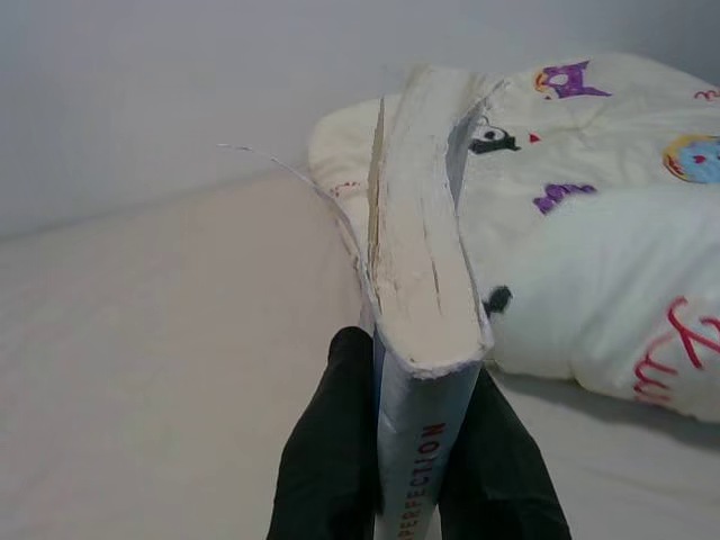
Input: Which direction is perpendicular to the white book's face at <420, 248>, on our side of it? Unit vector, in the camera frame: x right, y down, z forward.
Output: (-0.08, -0.60, -0.80)
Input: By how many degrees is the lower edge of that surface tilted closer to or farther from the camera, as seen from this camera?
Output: 39° closer
